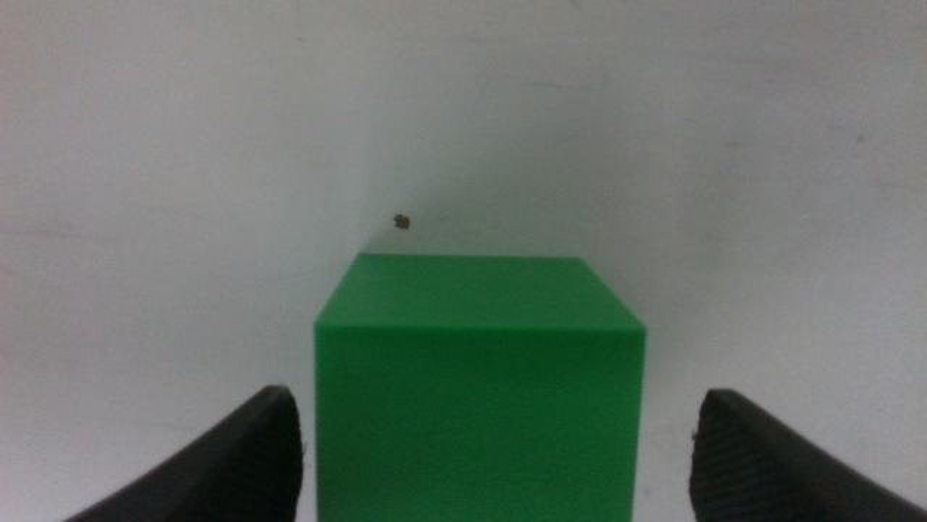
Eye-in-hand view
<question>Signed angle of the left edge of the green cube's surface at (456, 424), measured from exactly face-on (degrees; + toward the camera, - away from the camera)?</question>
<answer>2</answer>
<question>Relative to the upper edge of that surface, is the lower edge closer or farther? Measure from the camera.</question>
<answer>Farther.</answer>
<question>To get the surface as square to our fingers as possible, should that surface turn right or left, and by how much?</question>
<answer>Turn it left by 3°.</answer>
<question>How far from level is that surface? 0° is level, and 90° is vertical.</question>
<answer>5°.</answer>
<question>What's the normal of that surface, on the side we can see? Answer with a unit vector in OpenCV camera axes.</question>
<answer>[0.05, 0.13, -0.99]</answer>
